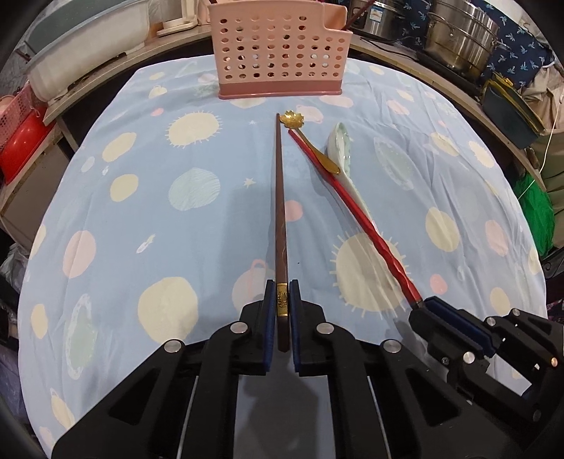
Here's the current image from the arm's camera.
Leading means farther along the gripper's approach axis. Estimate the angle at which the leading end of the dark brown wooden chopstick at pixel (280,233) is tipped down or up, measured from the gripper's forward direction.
41 degrees up
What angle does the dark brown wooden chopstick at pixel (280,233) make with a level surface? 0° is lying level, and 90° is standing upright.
4 degrees
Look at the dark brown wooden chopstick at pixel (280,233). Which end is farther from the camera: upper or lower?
Upper
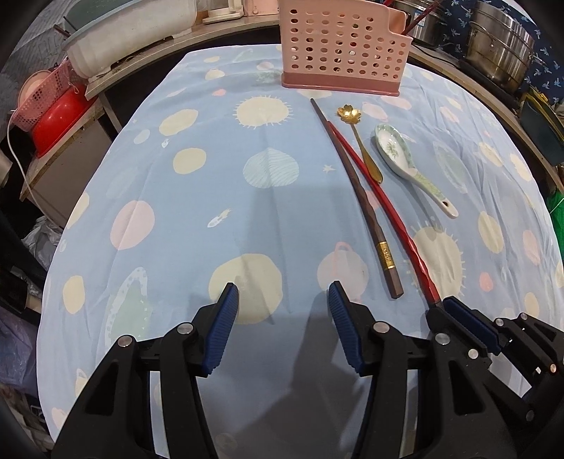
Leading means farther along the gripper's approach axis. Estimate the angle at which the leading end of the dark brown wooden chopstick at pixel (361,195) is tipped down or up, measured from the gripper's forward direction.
46 degrees up
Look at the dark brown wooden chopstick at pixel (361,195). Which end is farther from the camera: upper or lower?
Upper
